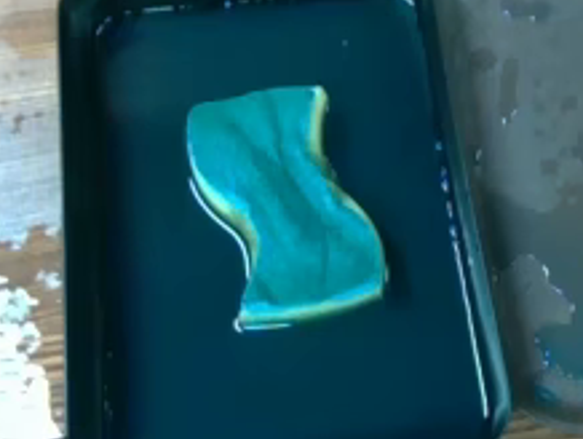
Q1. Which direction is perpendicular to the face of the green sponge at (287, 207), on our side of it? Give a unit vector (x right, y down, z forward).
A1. (-0.14, -0.30, -0.94)

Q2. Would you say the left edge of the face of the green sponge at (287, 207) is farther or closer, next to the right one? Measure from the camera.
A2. Farther

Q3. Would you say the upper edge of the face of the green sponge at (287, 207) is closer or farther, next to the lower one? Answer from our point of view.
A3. Farther

